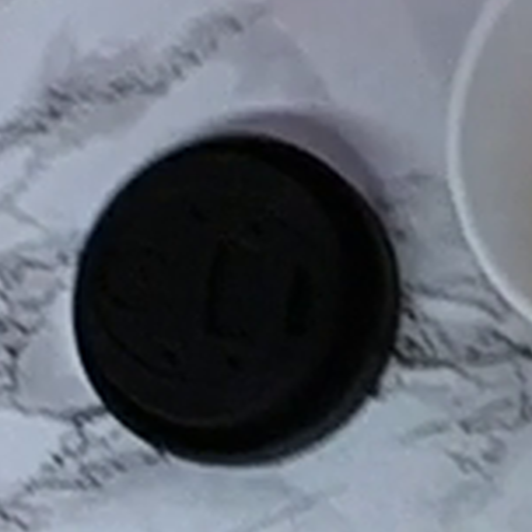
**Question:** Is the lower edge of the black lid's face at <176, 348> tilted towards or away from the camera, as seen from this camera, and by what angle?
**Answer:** towards by 9°

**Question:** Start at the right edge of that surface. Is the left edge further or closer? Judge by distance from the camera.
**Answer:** further

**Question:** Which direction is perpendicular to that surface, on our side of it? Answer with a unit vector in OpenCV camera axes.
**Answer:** x=-0.31, y=-0.21, z=-0.93

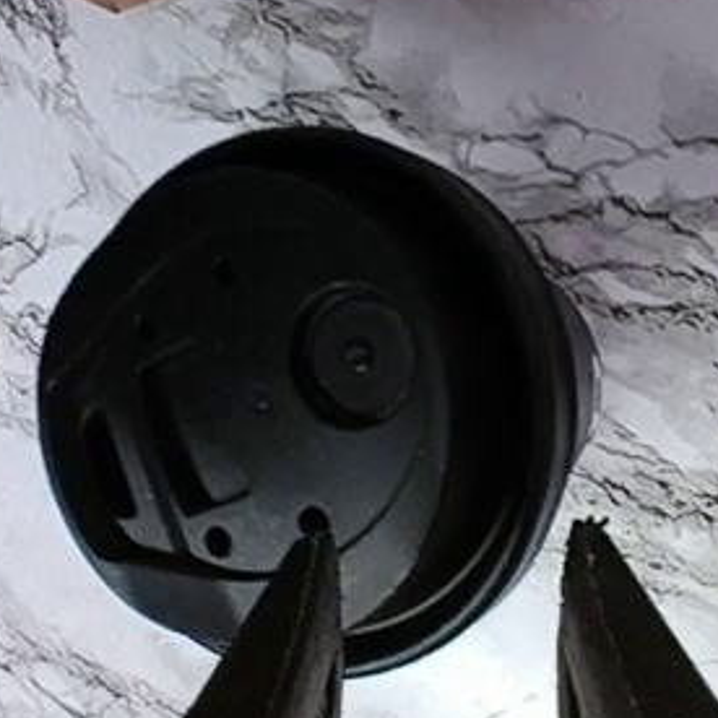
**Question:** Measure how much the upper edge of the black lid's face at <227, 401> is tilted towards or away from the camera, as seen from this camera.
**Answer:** towards by 4°

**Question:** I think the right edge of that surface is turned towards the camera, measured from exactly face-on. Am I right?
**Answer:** yes

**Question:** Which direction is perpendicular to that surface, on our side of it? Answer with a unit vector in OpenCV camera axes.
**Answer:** x=-0.46, y=0.03, z=-0.89

